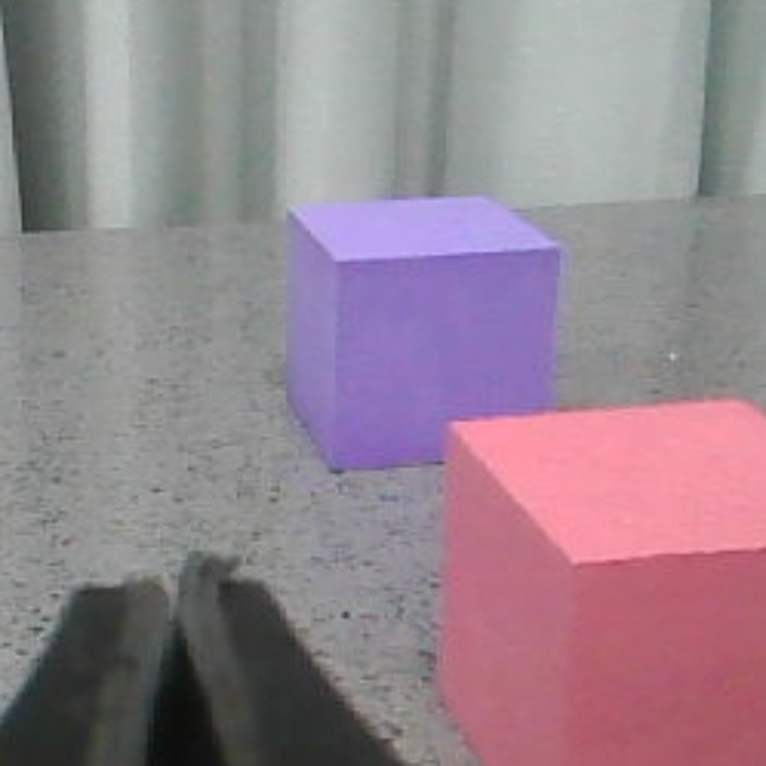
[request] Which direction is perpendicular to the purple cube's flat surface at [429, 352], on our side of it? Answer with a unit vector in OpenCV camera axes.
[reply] [0.25, 0.35, -0.90]
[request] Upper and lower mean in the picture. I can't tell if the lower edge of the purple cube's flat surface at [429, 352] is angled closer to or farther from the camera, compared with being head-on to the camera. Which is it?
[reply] Farther.
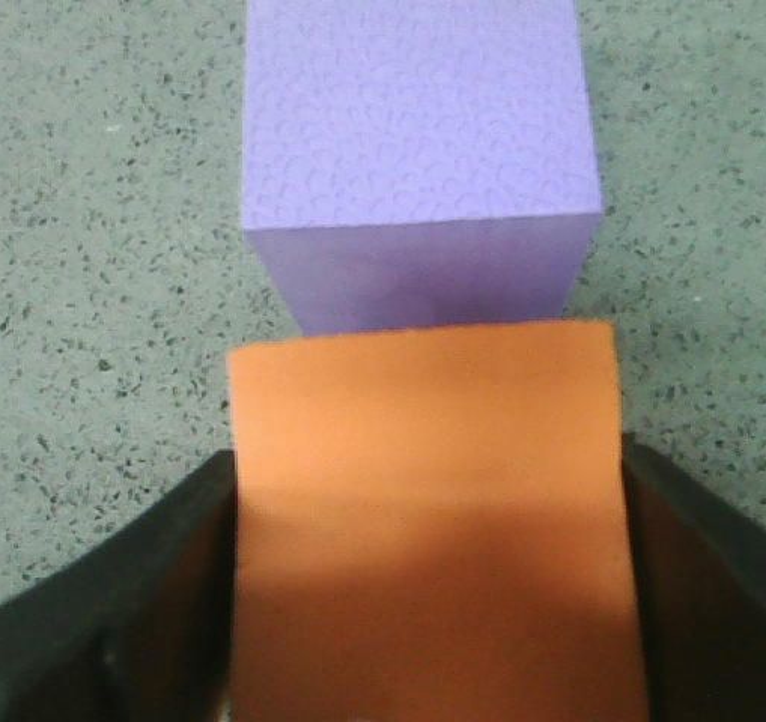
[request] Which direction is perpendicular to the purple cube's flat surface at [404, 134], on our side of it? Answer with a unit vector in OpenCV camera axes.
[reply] [-0.10, -0.30, -0.95]
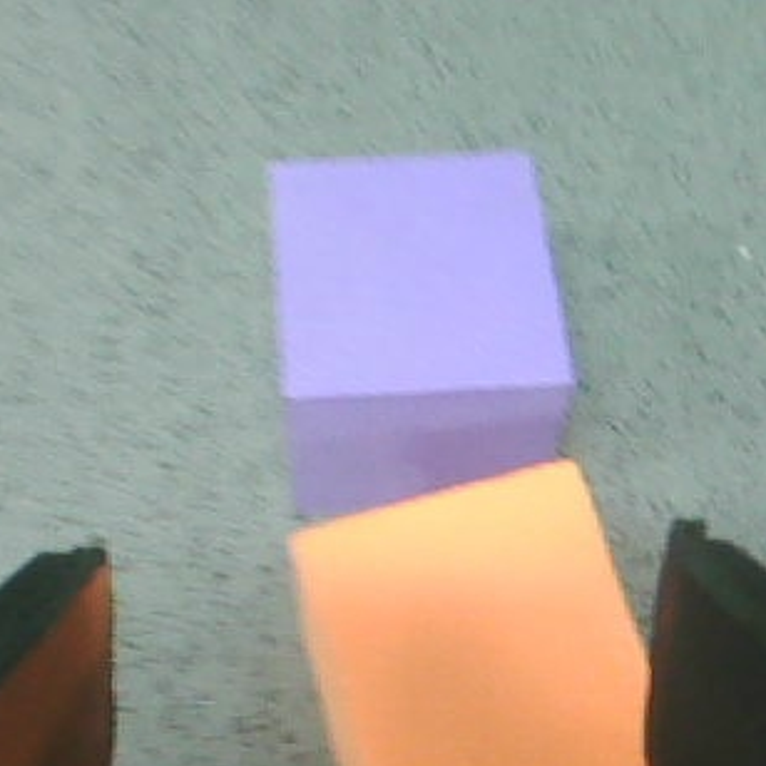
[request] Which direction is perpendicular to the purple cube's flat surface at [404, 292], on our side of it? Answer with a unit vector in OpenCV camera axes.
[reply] [0.01, -0.46, -0.89]
